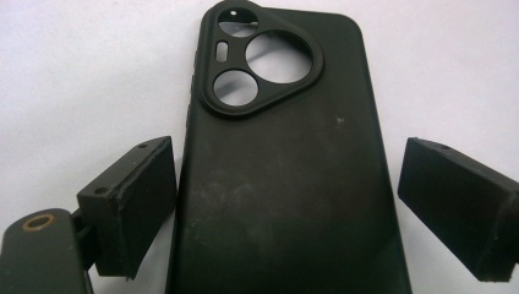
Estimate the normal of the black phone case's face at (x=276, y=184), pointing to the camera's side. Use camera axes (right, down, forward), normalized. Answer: [0.06, -0.36, -0.93]
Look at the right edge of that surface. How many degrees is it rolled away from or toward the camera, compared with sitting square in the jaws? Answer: away from the camera by 3°
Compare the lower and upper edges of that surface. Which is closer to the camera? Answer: the lower edge
